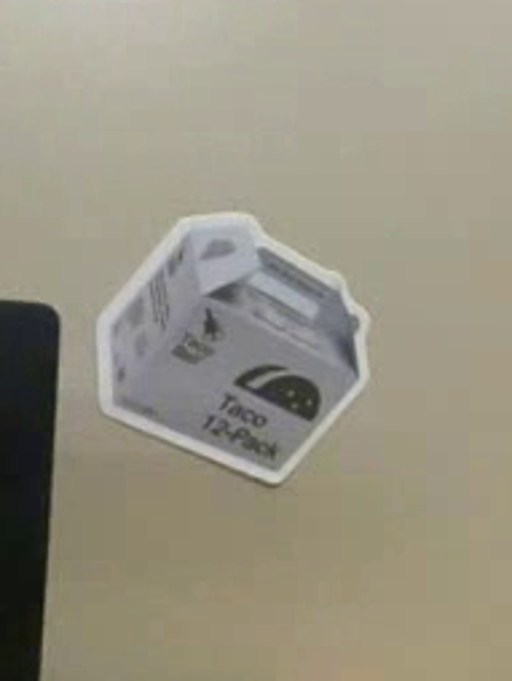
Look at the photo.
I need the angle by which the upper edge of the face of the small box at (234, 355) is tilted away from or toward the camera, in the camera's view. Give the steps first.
Normal (right, down, forward): [0.17, -0.03, -0.98]
Result: 1 deg away.
